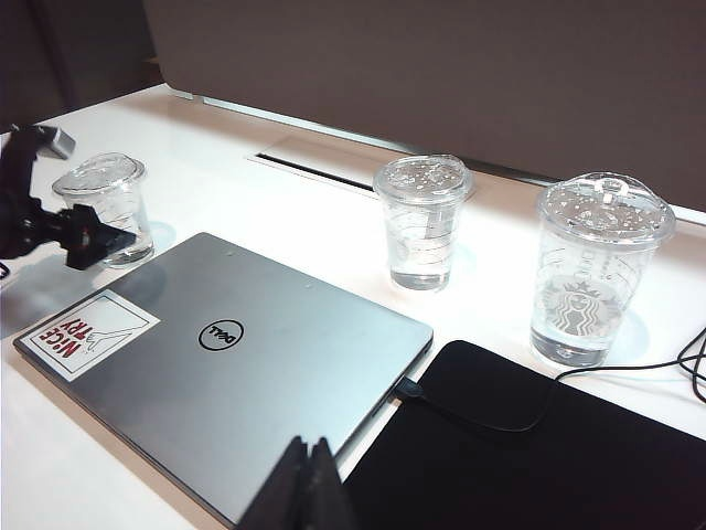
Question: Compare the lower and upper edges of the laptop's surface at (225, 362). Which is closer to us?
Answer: Lower.

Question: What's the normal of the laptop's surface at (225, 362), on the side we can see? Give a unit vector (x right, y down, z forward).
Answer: x=-0.05, y=-0.81, z=-0.59

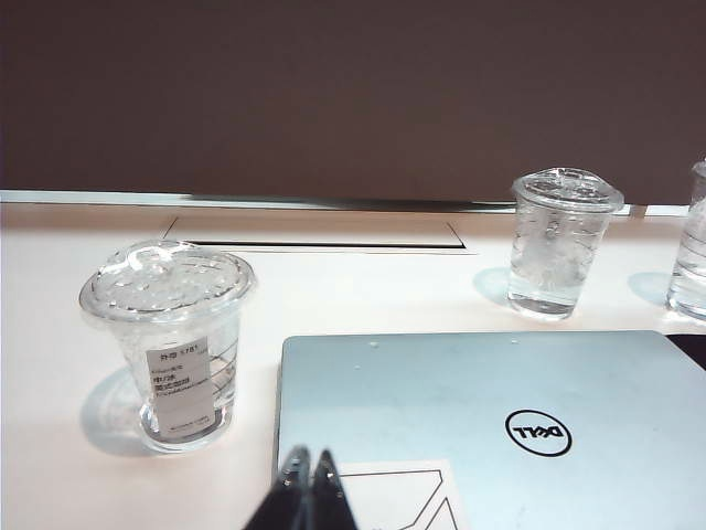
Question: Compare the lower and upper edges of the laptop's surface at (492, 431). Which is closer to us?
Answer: Lower.

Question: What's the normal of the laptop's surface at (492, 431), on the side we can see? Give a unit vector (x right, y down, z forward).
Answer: x=0.05, y=-0.90, z=-0.43

